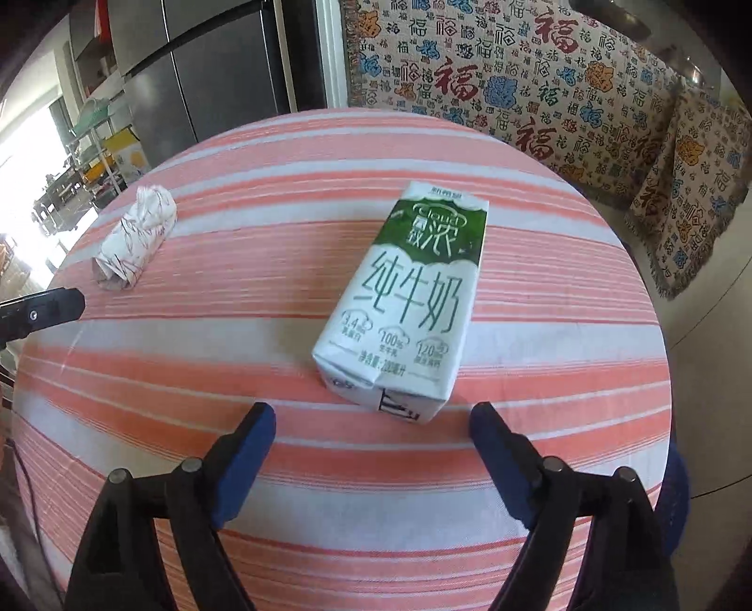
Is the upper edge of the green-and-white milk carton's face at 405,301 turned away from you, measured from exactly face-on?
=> yes
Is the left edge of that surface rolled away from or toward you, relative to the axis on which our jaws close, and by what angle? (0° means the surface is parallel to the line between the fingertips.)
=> 1° away from me
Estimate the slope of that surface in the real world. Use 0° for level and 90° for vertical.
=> 2°
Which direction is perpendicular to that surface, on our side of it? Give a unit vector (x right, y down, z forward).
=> (-0.01, -0.55, -0.83)
